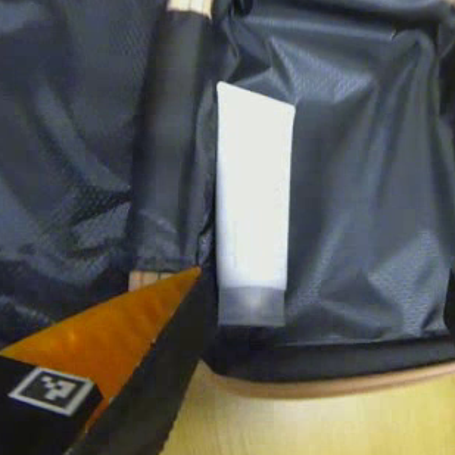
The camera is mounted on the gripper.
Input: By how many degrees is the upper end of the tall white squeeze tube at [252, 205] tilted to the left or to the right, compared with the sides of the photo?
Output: To the right by 1°.
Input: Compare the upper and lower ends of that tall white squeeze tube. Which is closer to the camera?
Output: The lower end.
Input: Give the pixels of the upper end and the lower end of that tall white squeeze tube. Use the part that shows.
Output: [258, 84] and [252, 325]
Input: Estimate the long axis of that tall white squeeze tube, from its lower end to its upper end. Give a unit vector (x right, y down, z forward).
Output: [0.04, -0.98, 0.18]
